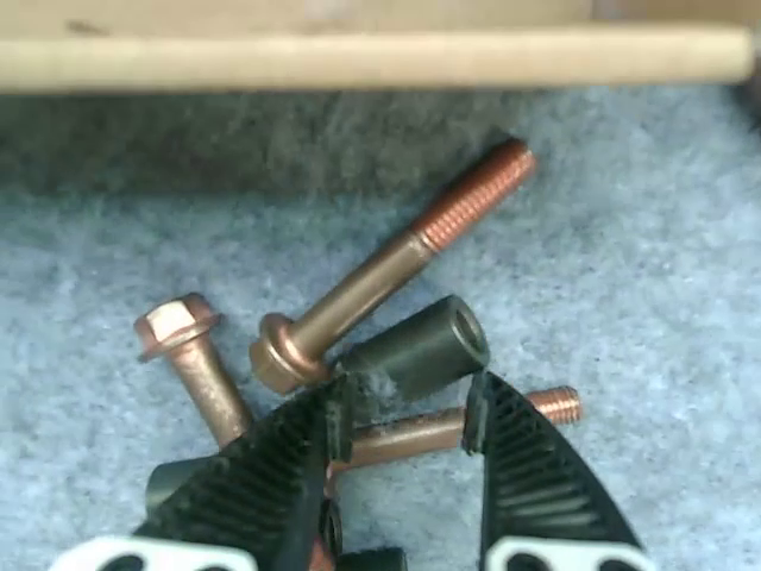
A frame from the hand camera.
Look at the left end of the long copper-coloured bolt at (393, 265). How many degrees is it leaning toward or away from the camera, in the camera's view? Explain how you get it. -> Ends: left (260, 380); right (529, 149)
Axis, right to left (right, down, forward): (-0.74, 0.63, 0.23)
Result: 12° away from the camera
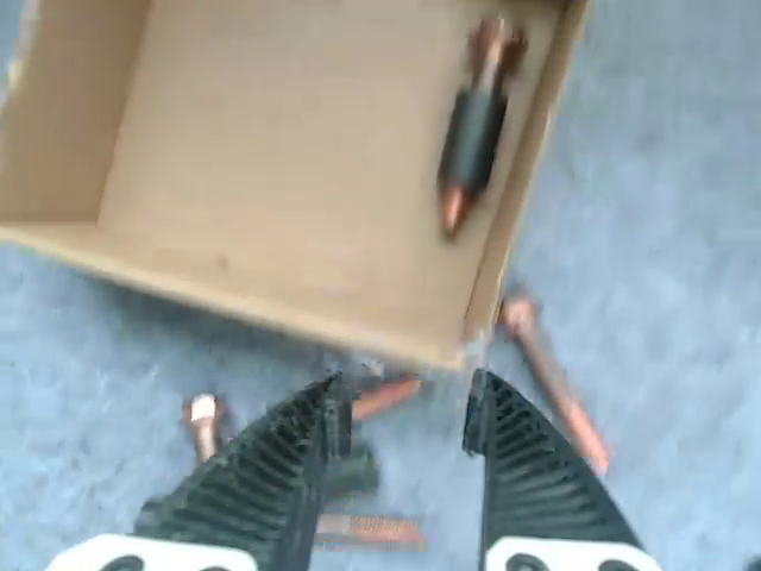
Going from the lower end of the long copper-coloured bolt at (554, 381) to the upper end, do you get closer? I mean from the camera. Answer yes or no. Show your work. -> Ends: upper (507, 299); lower (606, 472)
Axis, lower to upper (right, down, forward): (-0.51, -0.85, -0.10)
Result: Yes
